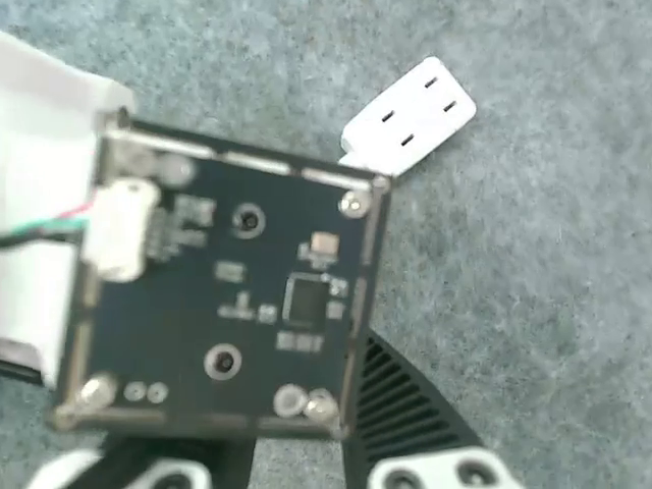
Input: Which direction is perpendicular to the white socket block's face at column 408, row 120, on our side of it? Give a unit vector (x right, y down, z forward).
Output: [0.04, -0.06, -1.00]
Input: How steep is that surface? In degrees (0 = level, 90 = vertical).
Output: 1 degree.
